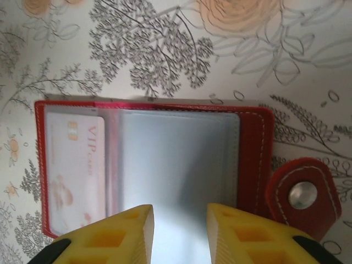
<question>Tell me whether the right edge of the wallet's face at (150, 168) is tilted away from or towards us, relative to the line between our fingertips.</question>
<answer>Towards</answer>
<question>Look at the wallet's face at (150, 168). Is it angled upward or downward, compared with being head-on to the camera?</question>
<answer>Down</answer>
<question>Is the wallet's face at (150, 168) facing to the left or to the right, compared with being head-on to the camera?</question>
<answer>Left</answer>
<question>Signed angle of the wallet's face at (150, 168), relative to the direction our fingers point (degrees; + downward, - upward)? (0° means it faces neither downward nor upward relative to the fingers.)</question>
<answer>-20</answer>
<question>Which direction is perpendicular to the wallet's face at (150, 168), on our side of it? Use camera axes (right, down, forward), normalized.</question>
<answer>[-0.43, 0.09, -0.90]</answer>
